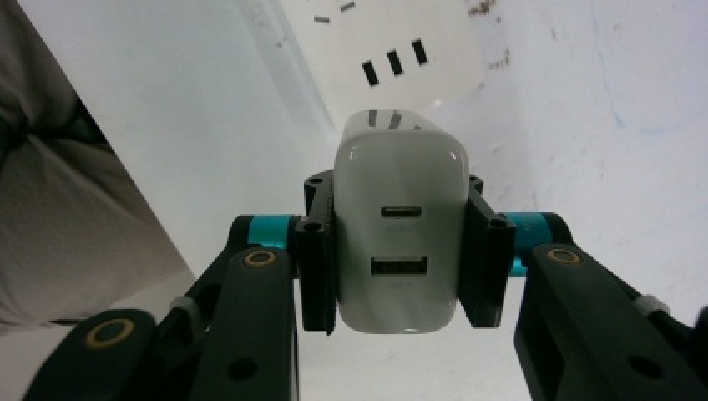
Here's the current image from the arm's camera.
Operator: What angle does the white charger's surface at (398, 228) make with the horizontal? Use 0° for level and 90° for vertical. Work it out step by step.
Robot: Normal (right, down, forward): (0.00, 0.28, -0.96)
Up: (0.05, 0.30, -0.95)
Result: 3°.
